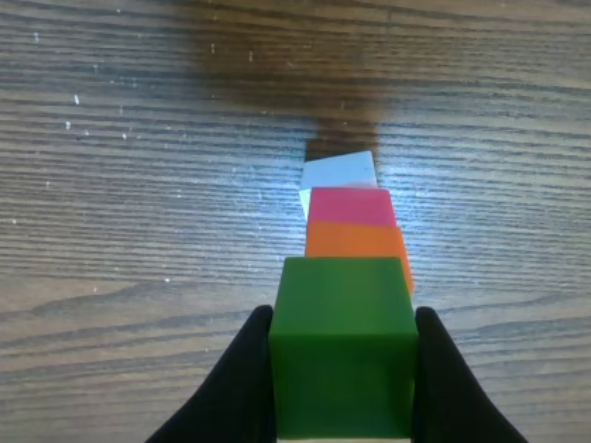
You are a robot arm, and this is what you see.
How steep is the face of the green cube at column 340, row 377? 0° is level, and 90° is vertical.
14°
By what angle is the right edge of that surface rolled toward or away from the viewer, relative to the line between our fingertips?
0°
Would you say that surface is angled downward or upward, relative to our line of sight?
Down
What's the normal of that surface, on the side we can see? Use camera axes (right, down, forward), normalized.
x=-0.11, y=0.24, z=-0.96
